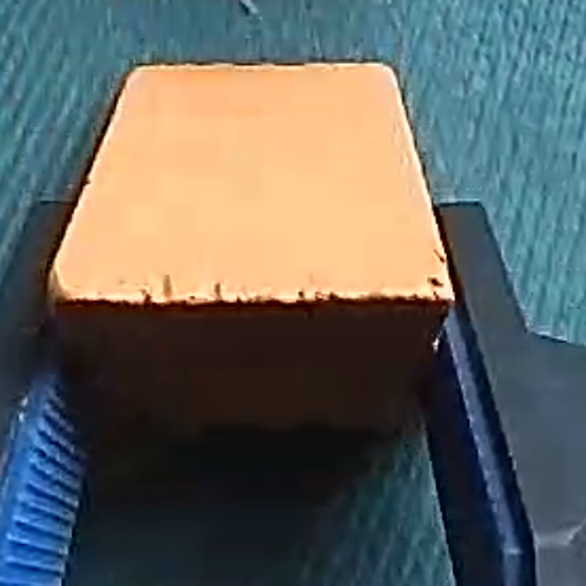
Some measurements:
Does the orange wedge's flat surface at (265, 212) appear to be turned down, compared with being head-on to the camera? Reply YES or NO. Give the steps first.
Normal (right, down, forward): (-0.04, -0.80, -0.59)
Result: NO
